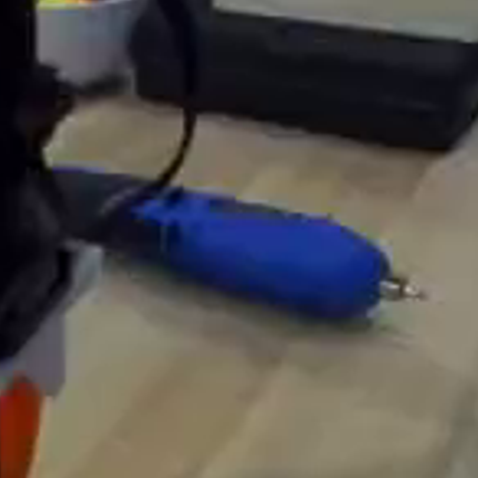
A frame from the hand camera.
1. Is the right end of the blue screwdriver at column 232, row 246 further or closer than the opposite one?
closer
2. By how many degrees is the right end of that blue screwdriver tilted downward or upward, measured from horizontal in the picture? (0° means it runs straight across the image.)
down by 14°
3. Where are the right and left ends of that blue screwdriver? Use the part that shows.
column 421, row 294 and column 49, row 198
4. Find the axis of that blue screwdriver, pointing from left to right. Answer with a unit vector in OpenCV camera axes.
(0.85, 0.23, -0.47)
